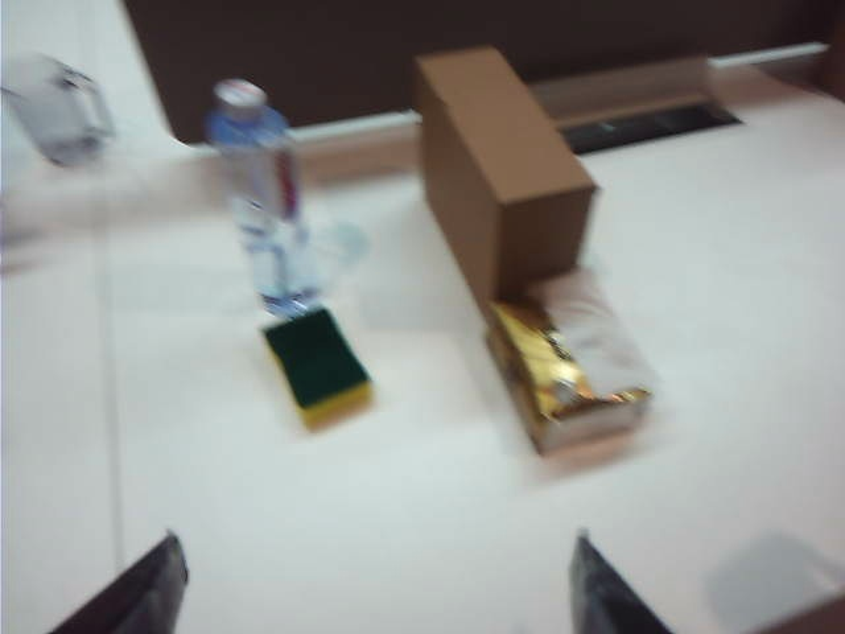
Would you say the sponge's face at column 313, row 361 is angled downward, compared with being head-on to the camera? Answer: No.
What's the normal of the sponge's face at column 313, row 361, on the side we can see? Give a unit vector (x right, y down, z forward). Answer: (0.02, -0.62, -0.78)
